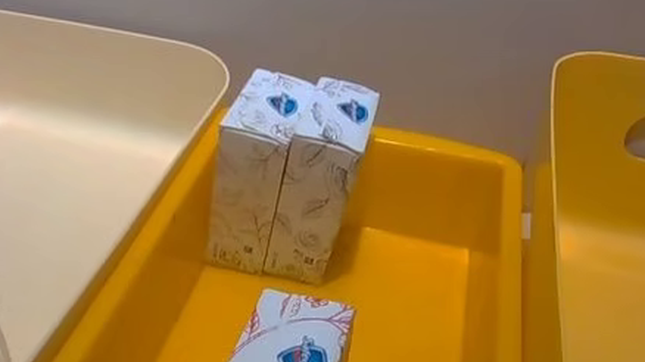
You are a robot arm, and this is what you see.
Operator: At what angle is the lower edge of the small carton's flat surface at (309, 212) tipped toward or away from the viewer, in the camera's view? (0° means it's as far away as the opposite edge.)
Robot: 39 degrees away from the viewer
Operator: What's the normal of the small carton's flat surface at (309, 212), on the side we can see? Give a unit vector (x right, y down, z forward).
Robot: x=-0.17, y=0.57, z=-0.80
